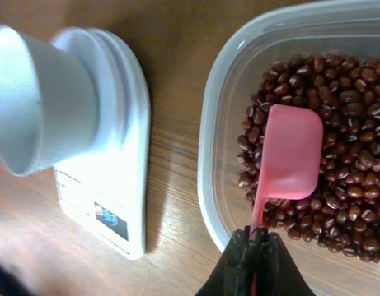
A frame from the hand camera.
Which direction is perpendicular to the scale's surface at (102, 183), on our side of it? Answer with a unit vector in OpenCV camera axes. x=-0.72, y=0.22, z=-0.66
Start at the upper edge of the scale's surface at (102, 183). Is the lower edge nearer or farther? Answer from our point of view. Farther.
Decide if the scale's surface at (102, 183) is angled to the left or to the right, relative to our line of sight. To the left.
